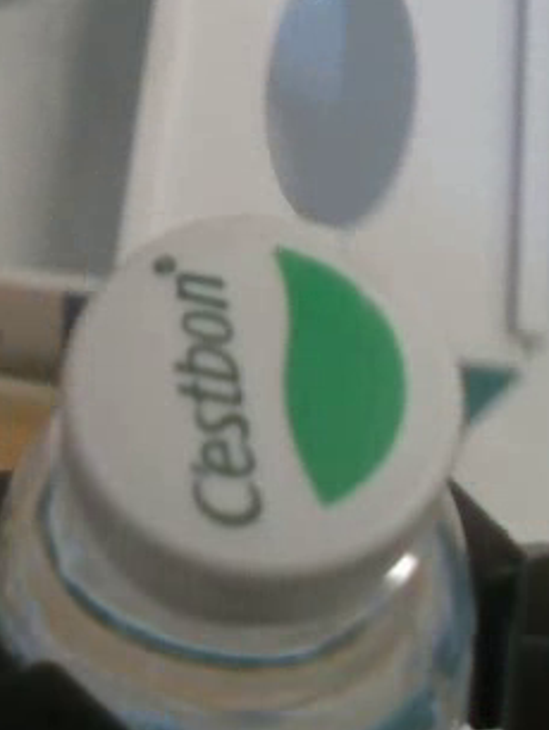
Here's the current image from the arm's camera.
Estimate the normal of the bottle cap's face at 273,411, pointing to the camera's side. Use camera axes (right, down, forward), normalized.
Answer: [0.15, -0.57, -0.81]
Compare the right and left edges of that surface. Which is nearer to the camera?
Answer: the left edge
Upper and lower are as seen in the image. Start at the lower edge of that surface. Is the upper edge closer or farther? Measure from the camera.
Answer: farther
